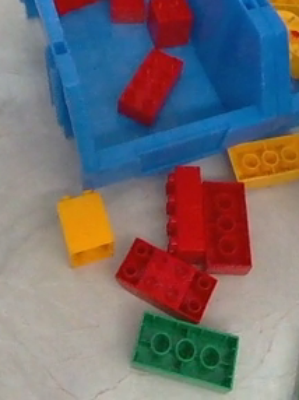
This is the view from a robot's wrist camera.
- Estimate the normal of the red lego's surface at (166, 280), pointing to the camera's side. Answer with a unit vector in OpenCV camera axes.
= [-0.01, -0.29, -0.96]
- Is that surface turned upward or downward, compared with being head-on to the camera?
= Up
